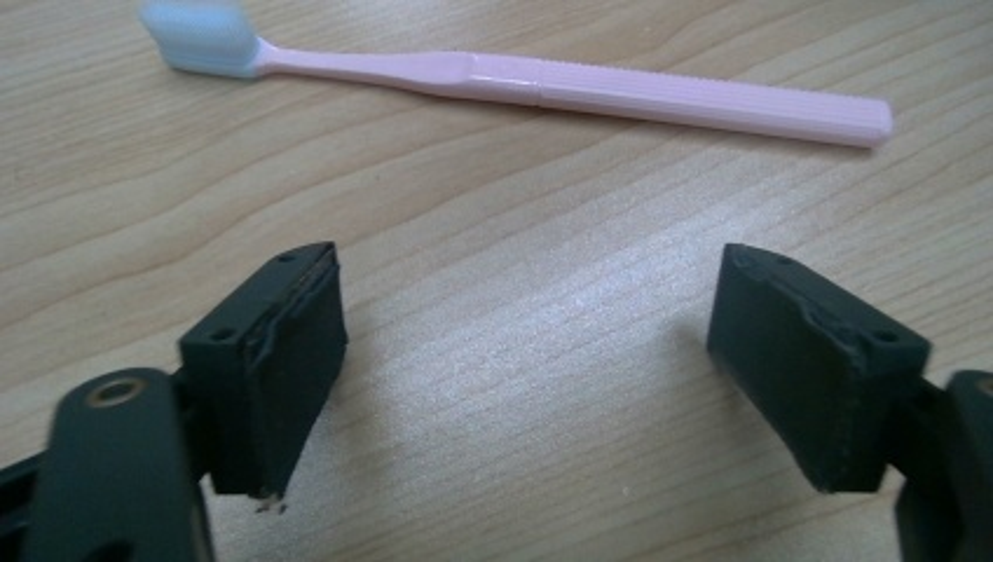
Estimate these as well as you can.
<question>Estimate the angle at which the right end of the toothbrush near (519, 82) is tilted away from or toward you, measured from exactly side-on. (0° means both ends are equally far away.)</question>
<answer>7 deg toward</answer>
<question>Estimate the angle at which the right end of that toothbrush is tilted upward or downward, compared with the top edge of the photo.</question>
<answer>6 deg down</answer>
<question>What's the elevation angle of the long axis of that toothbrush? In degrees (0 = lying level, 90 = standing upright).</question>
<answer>0 deg</answer>
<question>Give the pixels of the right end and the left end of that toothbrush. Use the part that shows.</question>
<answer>(894, 123) and (145, 44)</answer>
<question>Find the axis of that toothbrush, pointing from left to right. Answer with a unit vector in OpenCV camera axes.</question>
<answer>x=0.99, y=0.13, z=-0.08</answer>
